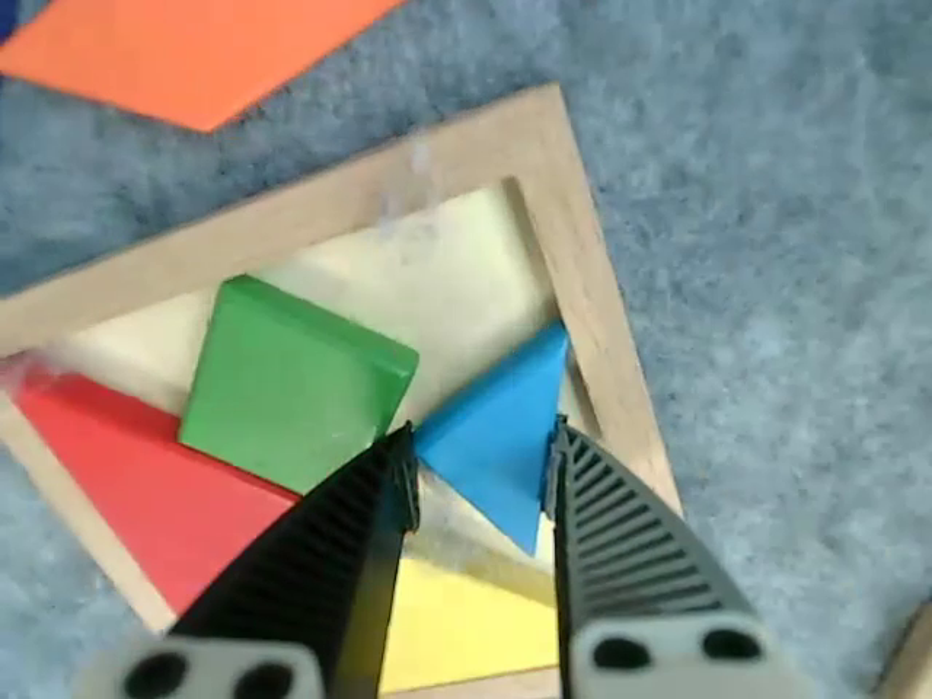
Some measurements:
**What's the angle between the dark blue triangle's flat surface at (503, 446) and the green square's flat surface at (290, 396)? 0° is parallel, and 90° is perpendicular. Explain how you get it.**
Normal (right, down, forward): [-0.06, 0.41, -0.91]
Other normal: [-0.11, 0.42, -0.90]
Result: 3 degrees

